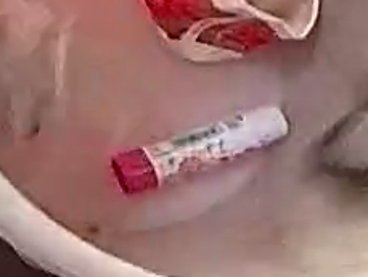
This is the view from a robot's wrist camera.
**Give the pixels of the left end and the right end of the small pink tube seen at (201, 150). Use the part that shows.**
(115, 180) and (285, 117)

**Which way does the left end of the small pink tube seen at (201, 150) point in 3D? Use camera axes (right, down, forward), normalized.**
[-0.91, 0.38, -0.15]

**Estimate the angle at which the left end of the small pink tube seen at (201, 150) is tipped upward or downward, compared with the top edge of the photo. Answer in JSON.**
{"direction": "down", "degrees": 20}

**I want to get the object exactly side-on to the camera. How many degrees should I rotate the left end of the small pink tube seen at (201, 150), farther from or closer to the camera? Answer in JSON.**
{"turn": "farther", "degrees": 9}

